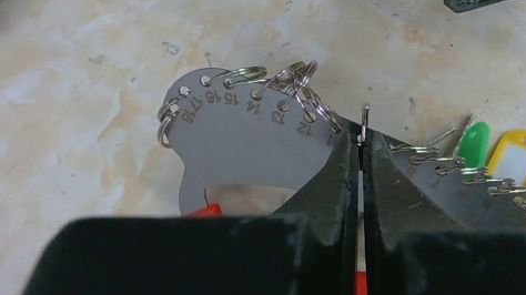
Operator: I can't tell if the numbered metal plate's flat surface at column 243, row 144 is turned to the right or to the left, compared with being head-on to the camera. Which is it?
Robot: To the left
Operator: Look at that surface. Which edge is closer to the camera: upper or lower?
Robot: The upper edge
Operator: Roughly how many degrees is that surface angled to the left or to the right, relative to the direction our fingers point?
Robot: To the left by 9 degrees
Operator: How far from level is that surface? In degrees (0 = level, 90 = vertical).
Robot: 55 degrees
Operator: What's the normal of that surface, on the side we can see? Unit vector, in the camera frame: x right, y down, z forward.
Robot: [-0.33, 0.60, -0.73]
